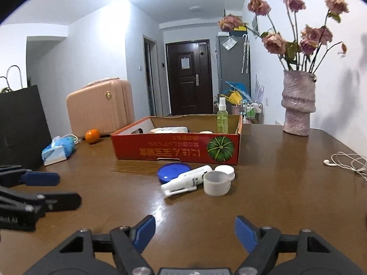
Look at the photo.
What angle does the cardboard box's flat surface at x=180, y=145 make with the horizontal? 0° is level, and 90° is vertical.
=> 88 deg
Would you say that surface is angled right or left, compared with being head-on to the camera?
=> left
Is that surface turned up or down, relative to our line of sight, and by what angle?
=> down by 23 deg
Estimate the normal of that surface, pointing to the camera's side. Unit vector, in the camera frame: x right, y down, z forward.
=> [-0.30, 0.34, -0.89]
